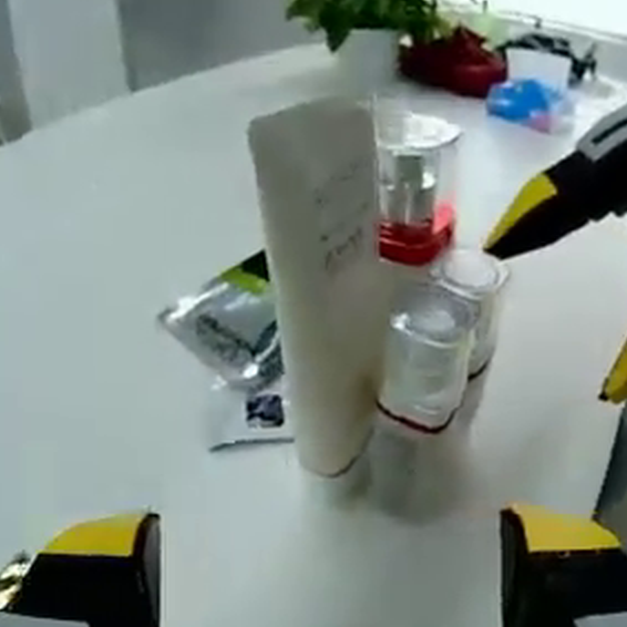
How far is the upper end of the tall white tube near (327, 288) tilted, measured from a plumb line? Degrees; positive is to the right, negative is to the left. -2
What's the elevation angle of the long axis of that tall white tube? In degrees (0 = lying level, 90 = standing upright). 86°
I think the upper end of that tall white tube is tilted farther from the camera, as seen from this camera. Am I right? no
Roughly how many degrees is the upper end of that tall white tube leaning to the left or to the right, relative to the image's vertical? to the left by 4°
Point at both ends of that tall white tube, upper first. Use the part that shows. (314, 101) and (340, 475)
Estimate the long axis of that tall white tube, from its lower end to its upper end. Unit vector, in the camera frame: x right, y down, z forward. (-0.08, -0.80, -0.59)
